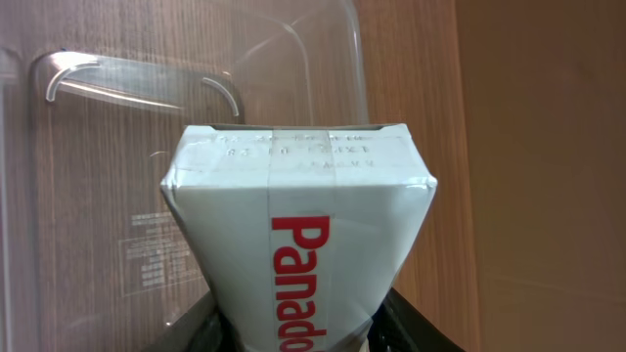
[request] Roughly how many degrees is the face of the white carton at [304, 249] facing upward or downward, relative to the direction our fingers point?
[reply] down by 2 degrees
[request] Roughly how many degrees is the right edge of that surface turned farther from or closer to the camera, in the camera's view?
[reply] farther by 5 degrees
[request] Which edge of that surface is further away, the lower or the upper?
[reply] lower
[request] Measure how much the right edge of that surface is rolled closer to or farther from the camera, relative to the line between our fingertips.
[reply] farther by 5 degrees
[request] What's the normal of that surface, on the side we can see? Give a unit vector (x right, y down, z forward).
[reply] x=0.08, y=0.46, z=-0.89
